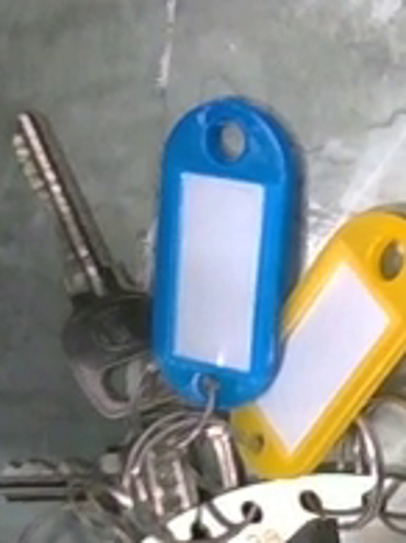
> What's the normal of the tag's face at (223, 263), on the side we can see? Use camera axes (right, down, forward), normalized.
[-0.51, 0.14, -0.85]
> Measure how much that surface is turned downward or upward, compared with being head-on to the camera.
9° downward
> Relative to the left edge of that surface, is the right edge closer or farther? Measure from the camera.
closer
